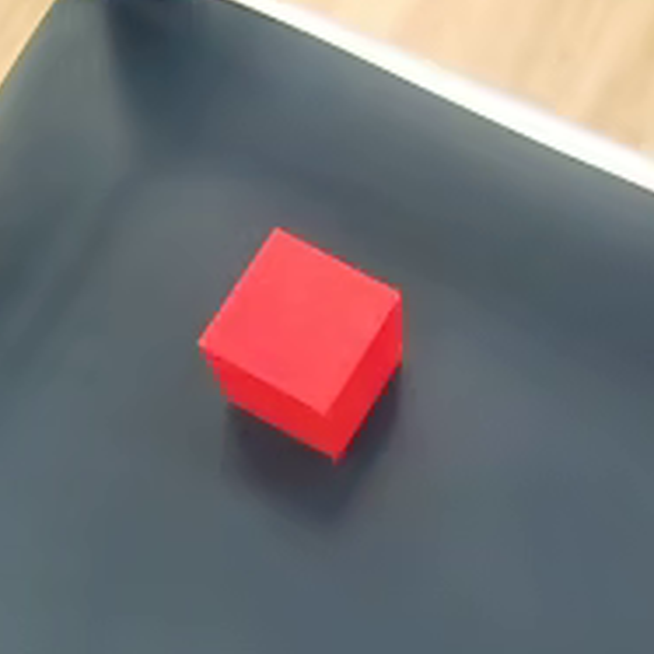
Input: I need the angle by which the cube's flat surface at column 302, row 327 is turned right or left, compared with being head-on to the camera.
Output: Left by 6°.
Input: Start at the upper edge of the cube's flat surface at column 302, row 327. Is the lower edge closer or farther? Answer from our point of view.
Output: Closer.
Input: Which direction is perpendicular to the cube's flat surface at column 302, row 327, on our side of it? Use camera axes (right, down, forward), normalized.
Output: x=-0.08, y=-0.38, z=-0.92
